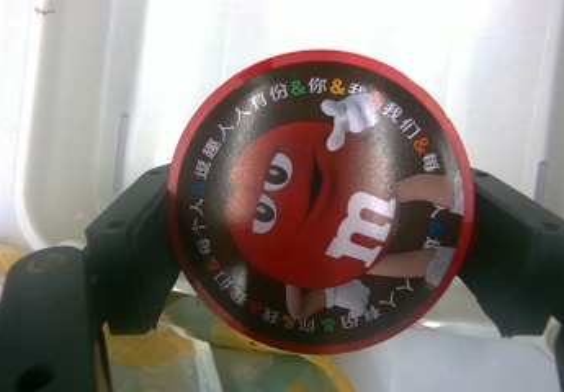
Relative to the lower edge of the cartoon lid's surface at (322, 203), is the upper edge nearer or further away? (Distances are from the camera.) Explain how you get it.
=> Normal (right, down, forward): (-0.11, 0.17, -0.98)
Result: Nearer.
